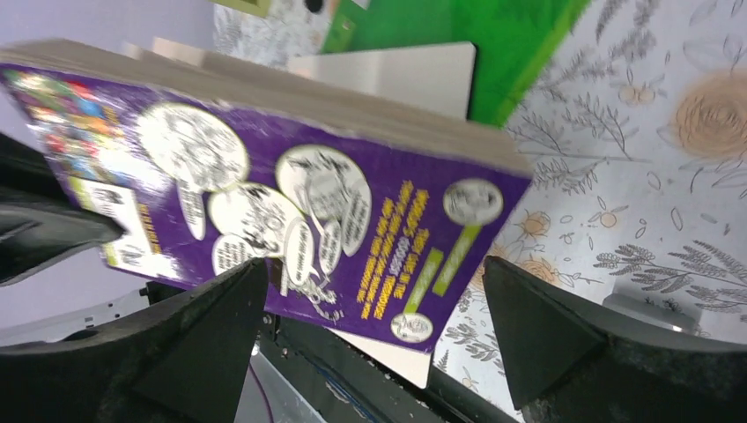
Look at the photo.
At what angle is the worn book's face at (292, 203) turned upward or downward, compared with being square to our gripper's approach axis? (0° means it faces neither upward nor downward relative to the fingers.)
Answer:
9 deg up
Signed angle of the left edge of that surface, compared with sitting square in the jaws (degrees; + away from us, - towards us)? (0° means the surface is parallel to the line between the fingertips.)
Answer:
7
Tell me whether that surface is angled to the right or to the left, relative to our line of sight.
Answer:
left
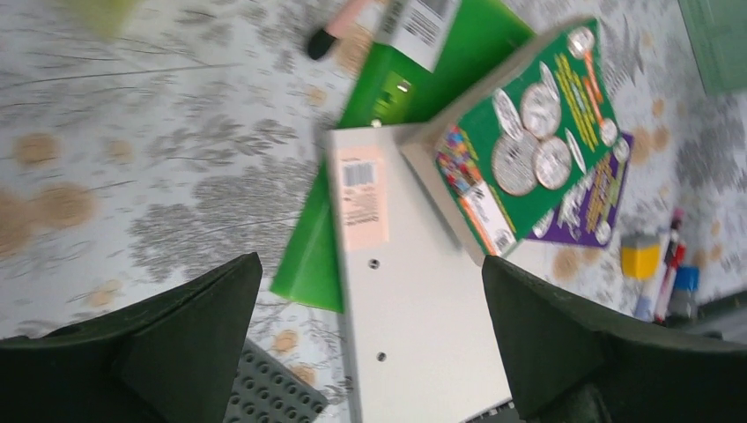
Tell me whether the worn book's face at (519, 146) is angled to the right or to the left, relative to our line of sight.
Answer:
right
